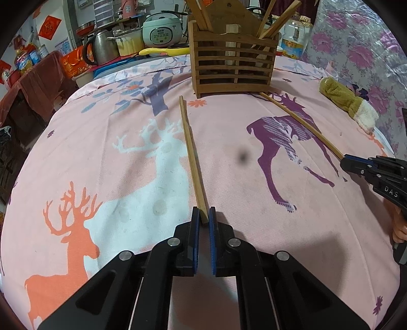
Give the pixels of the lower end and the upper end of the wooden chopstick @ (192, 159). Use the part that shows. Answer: (205, 223) and (180, 95)
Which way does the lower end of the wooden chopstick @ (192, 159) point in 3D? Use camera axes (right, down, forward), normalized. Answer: (0.19, 0.78, -0.60)
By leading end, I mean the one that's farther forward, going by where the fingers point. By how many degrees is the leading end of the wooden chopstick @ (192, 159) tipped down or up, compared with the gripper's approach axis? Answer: up by 40 degrees
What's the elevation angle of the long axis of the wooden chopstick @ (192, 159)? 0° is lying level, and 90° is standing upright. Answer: 0 degrees
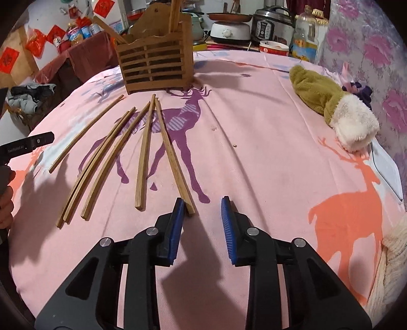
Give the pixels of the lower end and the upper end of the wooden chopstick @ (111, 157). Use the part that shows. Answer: (82, 218) and (150, 102)
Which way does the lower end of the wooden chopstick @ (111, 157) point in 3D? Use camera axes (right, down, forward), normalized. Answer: (-0.17, 0.79, -0.59)
